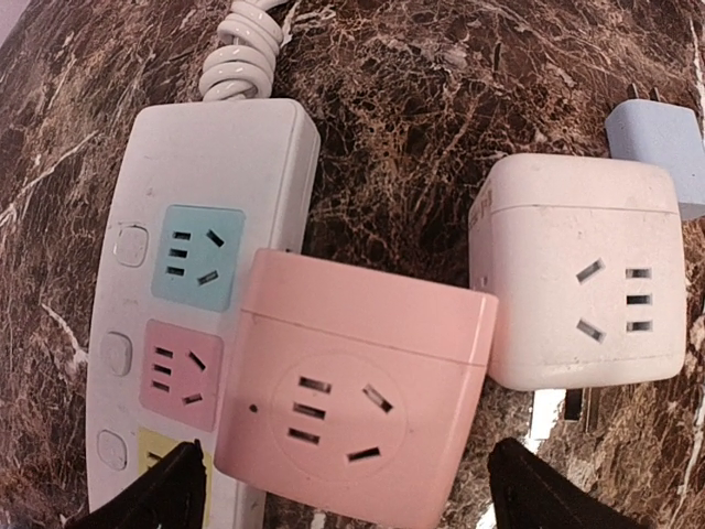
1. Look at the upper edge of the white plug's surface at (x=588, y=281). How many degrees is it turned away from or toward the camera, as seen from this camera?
5 degrees away
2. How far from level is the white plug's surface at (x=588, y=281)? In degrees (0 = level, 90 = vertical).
1 degree
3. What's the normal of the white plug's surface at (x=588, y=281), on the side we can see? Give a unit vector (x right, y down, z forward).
[-0.17, -0.12, -0.98]
